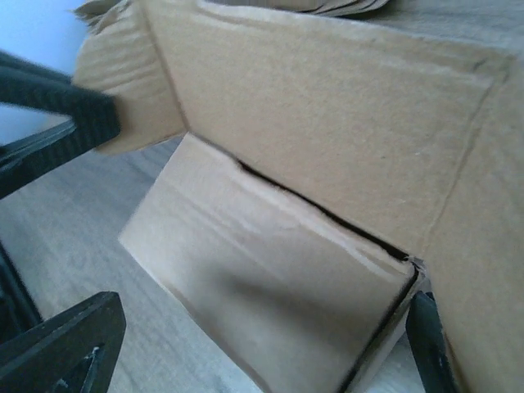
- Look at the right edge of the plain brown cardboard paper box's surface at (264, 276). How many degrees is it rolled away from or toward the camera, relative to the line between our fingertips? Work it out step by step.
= Normal (right, down, forward): [-0.43, -0.27, -0.86]
Line between the fingertips: [1.00, 0.00, -0.01]
Result: 25 degrees toward the camera.
